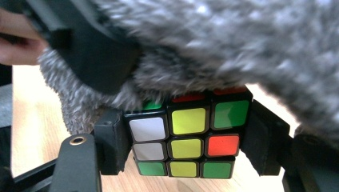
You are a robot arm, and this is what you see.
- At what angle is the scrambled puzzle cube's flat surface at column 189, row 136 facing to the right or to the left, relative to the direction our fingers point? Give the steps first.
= Normal (right, down, forward): [-0.01, 0.43, -0.90]
Fingers: [-0.01, -0.31, 0.95]
Result: 1 degree to the left.
